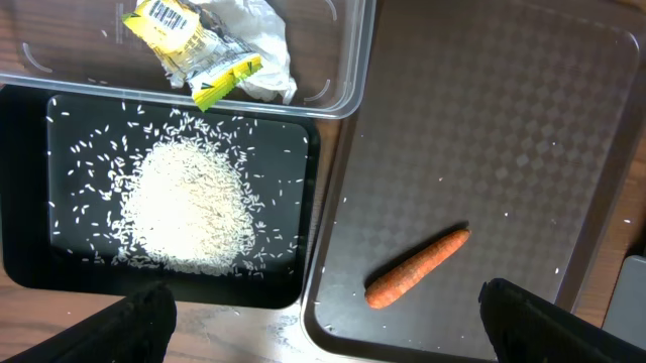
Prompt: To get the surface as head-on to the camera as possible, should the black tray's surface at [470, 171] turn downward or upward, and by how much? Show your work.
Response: Normal (right, down, forward): [0.05, 0.17, -0.98]
Result: Turn it 9° upward

